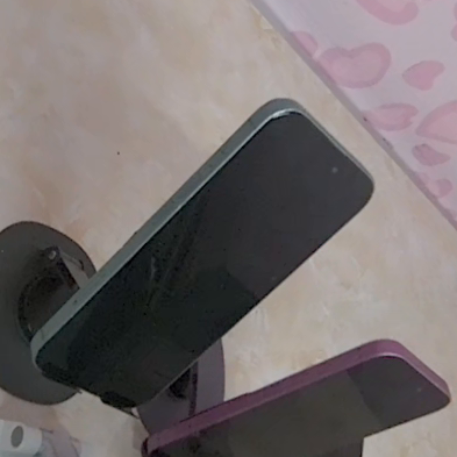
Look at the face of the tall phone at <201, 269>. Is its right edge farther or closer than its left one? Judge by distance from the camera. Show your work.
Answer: Normal (right, down, forward): x=0.35, y=0.64, z=-0.68
Result: Farther
